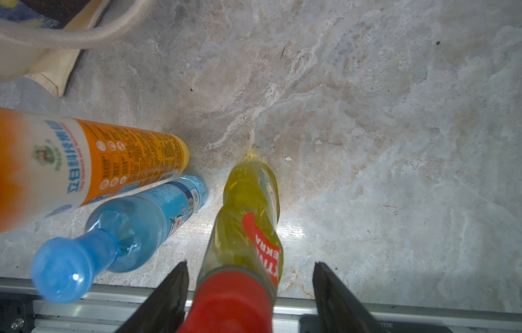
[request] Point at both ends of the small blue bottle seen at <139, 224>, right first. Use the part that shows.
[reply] <204, 182> and <37, 289>
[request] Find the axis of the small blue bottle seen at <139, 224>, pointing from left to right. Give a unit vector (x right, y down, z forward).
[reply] [0.11, -0.17, 0.98]
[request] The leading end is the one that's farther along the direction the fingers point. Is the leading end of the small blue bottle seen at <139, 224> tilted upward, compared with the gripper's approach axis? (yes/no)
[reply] No.
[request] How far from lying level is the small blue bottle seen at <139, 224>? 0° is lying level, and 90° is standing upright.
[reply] 83°.
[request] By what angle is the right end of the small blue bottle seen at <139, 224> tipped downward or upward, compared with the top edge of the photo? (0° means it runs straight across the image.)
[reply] 33° upward.
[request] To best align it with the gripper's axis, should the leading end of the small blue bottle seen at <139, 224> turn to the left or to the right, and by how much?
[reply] Turn it 8° to the left.
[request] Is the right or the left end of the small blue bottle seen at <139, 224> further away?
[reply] The right end.
